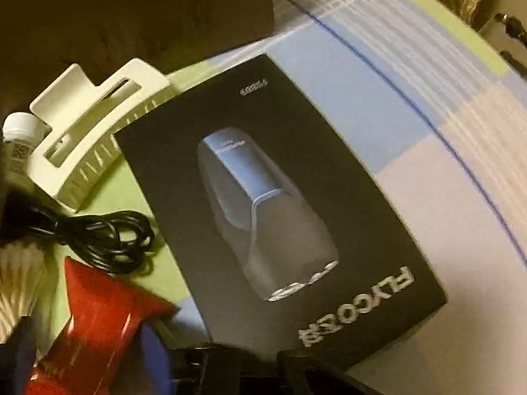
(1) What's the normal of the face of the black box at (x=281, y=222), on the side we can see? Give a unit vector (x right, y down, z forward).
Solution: (-0.04, -0.44, -0.90)
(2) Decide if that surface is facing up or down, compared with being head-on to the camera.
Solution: up
